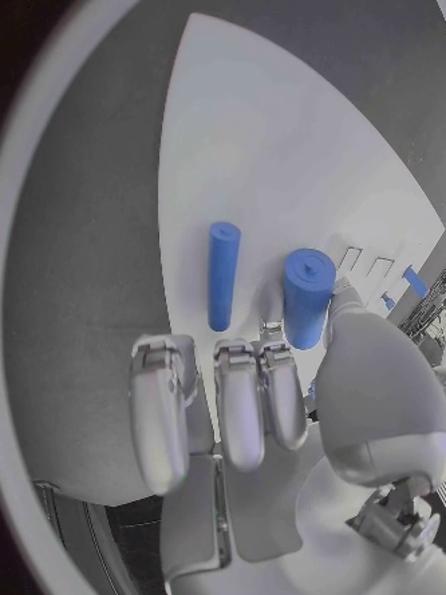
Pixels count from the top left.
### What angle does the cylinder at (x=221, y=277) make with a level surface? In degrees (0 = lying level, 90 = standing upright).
2 deg

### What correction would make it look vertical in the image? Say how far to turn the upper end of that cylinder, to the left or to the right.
turn it 5 deg to the left

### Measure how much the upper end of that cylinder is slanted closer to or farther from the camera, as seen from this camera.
41 deg closer to the camera

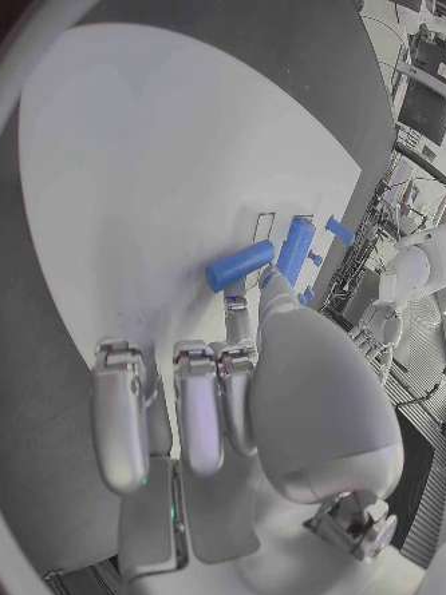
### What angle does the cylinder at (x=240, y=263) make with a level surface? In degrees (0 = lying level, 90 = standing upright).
6 deg

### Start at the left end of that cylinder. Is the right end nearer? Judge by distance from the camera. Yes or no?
no

